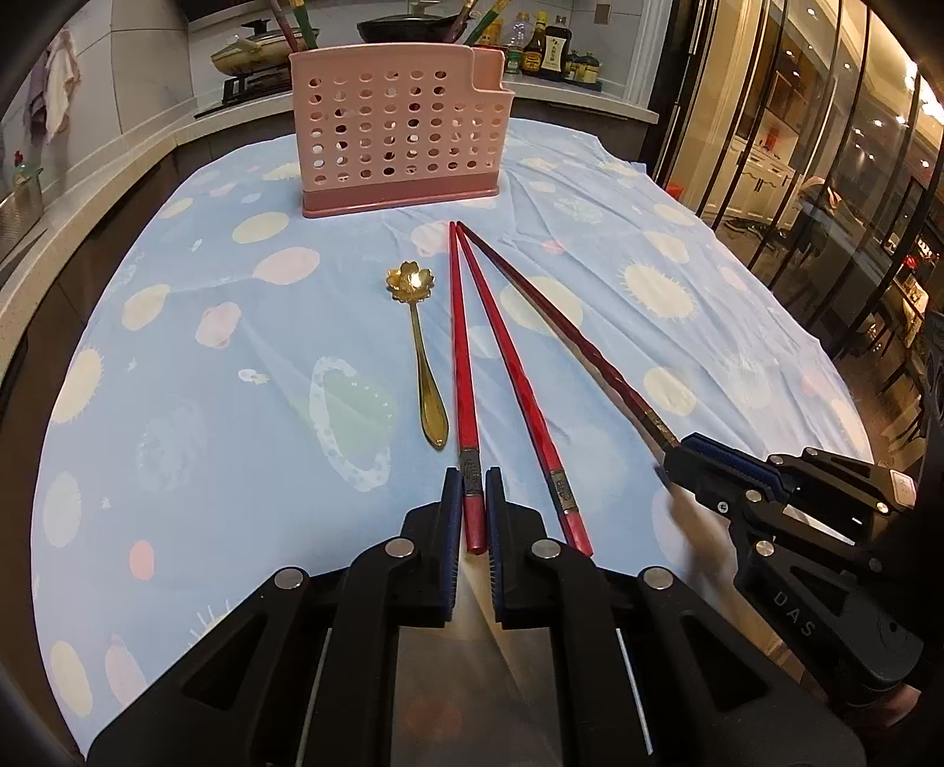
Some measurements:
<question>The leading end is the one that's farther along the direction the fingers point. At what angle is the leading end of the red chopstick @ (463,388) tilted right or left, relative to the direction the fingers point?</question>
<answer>left by 5°</answer>
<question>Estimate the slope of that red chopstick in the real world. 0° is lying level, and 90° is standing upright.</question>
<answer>3°</answer>
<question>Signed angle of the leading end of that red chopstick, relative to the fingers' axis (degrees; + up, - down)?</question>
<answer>35</answer>
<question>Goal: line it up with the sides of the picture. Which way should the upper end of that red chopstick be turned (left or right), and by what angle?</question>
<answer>turn it right by 5°</answer>
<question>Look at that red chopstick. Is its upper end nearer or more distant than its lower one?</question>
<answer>more distant</answer>
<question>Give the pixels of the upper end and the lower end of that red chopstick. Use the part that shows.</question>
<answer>(451,222) and (478,553)</answer>
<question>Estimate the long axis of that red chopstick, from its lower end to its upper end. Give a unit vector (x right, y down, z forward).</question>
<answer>x=-0.08, y=-0.77, z=0.63</answer>
